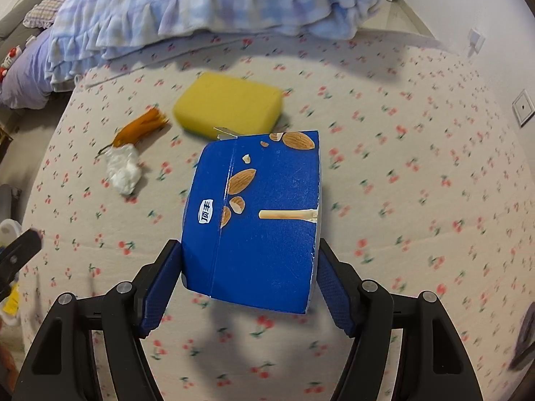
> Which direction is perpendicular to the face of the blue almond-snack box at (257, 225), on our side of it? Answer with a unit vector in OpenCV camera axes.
x=-0.25, y=-0.31, z=-0.92
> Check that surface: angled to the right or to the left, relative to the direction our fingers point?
Left.
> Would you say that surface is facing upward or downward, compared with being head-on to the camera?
Up.
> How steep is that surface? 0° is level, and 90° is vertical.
12°.
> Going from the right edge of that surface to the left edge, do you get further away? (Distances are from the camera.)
Yes.
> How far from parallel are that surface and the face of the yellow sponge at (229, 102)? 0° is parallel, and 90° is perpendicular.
13°.
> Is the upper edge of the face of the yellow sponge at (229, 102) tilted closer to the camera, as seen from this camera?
No.
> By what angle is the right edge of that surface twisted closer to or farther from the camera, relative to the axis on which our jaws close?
Closer by 7°.
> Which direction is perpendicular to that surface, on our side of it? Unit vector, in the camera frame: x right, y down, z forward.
x=-0.03, y=-0.30, z=-0.95
